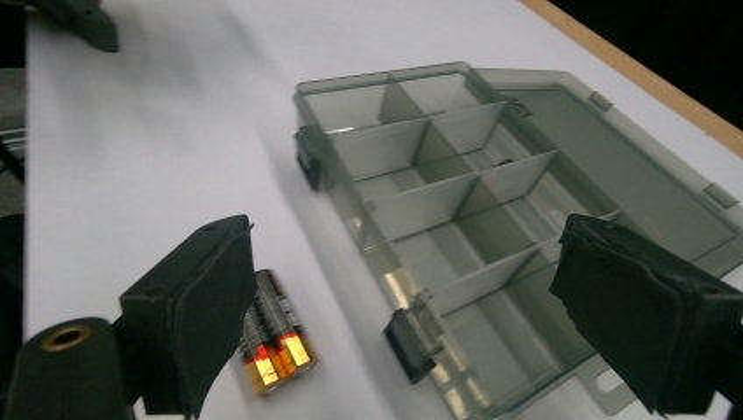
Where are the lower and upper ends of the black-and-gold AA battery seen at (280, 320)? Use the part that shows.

(302, 371) and (259, 271)

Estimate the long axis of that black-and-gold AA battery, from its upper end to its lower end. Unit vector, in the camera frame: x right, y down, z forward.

x=0.49, y=0.71, z=-0.51

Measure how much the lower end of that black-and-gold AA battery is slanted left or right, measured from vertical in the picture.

Right by 23°

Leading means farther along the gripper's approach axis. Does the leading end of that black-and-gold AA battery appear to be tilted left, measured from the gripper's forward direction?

Yes

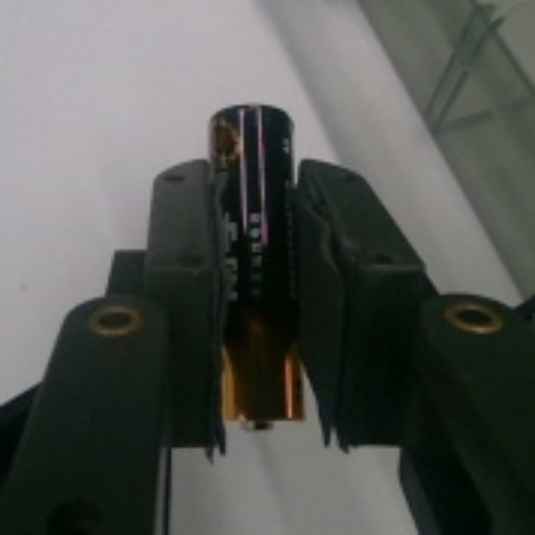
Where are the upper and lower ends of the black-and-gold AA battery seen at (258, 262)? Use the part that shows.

(249, 105) and (268, 428)

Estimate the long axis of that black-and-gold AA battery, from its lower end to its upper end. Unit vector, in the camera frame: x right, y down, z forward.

x=-0.05, y=-0.98, z=0.21

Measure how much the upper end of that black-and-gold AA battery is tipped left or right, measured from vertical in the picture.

Left by 3°

